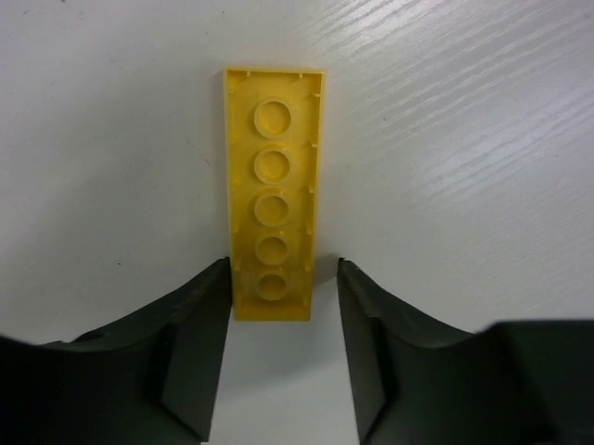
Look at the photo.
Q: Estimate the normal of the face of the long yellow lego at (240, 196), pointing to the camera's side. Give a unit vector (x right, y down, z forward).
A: [0.07, 0.33, -0.94]
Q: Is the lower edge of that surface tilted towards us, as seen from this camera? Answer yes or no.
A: no
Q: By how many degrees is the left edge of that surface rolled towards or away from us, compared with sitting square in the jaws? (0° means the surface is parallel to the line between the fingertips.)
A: 4 degrees towards
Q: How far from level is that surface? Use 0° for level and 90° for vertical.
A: 4 degrees
